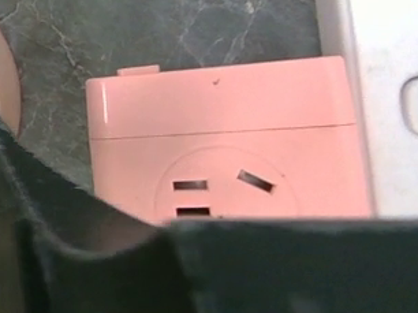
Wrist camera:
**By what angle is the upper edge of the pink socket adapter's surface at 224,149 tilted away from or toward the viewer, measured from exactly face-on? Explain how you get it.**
Normal (right, down, forward): [0.05, 0.12, -0.99]
Result: 6° toward

